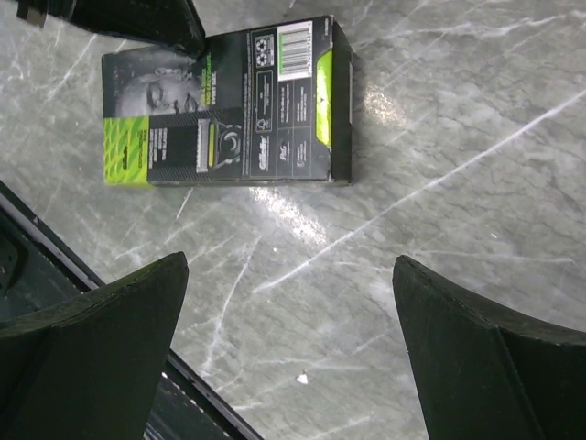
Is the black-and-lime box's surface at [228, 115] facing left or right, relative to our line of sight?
left
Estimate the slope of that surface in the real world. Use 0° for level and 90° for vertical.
3°
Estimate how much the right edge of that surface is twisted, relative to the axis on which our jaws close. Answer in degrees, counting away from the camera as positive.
-20
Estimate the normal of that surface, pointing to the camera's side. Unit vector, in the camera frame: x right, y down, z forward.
(-0.38, 0.05, -0.92)
